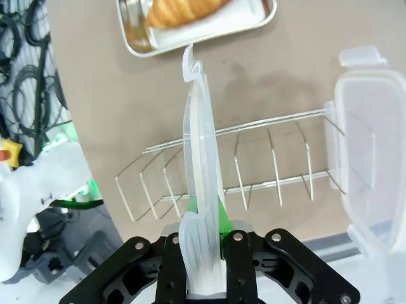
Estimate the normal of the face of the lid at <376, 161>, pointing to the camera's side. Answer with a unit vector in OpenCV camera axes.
[-0.96, 0.20, 0.17]
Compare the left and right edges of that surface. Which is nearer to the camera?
The right edge.
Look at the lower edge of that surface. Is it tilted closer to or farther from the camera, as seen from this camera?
Farther from the camera.
